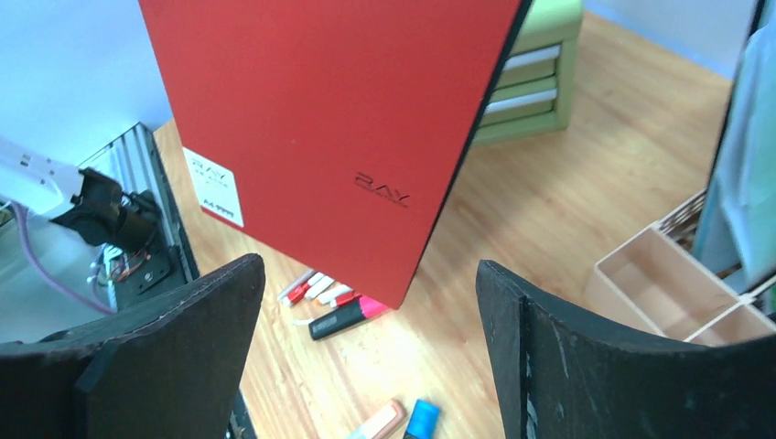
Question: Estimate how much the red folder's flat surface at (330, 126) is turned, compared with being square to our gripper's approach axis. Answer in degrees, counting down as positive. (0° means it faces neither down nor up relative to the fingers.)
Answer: -3

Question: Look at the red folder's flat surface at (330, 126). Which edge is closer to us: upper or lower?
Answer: upper

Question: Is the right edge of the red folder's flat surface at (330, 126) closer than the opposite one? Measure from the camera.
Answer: yes

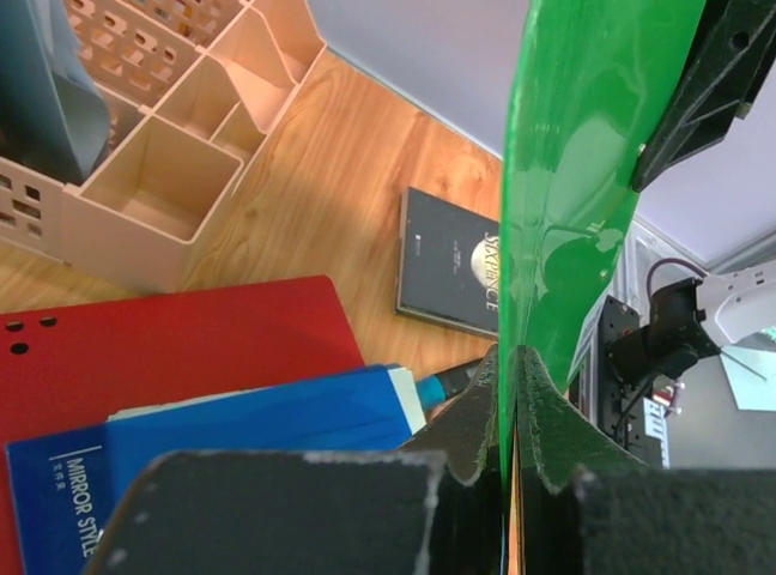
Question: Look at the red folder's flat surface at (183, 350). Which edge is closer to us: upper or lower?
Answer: lower

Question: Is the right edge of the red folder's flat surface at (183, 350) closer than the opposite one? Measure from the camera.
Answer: no

